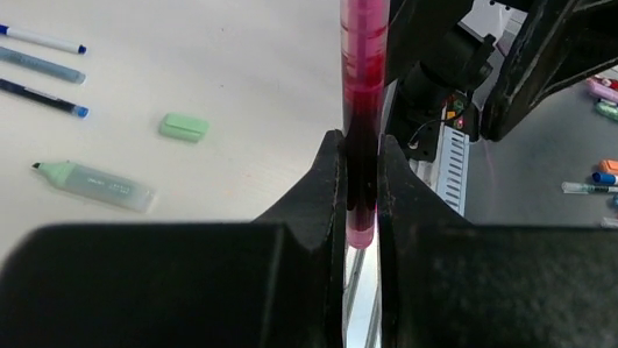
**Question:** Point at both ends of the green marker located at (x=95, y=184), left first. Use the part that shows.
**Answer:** (x=33, y=165) and (x=150, y=202)

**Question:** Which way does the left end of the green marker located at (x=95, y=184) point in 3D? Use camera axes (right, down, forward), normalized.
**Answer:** [-0.93, -0.33, -0.15]

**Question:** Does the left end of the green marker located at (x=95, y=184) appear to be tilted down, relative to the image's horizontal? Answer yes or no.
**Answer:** No

